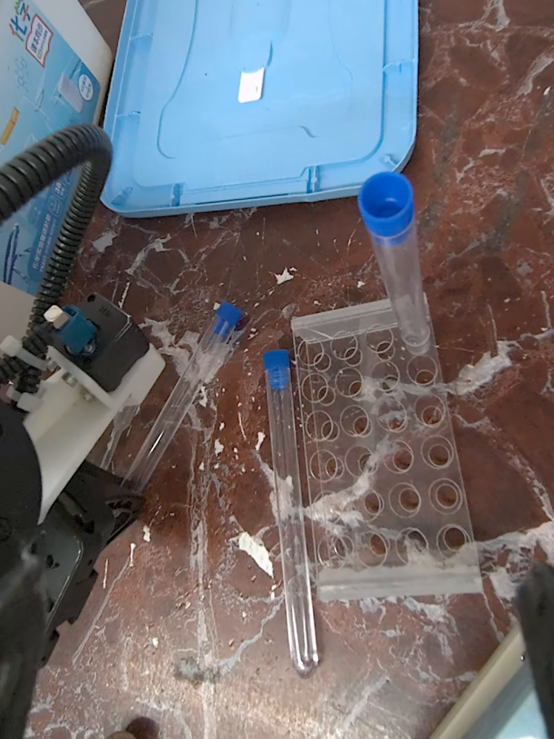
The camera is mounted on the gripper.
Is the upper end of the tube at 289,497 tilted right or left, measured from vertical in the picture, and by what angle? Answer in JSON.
{"direction": "left", "degrees": 5}
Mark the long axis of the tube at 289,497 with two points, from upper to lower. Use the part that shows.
275,350 and 305,675
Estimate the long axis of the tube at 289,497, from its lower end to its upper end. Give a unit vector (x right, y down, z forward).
(-0.10, -0.97, 0.20)
